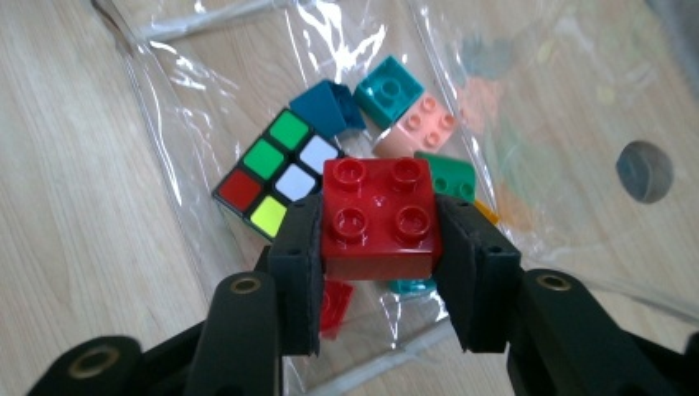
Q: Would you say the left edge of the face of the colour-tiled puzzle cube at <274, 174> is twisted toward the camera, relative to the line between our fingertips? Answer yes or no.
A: yes
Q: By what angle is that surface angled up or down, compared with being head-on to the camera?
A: up by 13 deg
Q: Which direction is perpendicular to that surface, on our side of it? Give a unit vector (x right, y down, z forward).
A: (0.18, -0.15, -0.97)
